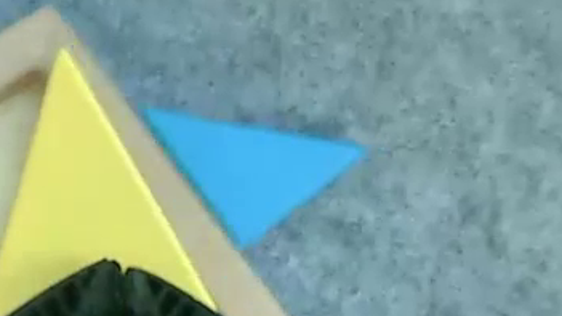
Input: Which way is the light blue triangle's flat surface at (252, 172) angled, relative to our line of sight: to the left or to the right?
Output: To the right.
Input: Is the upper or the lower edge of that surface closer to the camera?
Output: The lower edge.
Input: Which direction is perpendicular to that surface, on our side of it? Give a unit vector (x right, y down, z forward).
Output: (0.29, -0.23, -0.93)
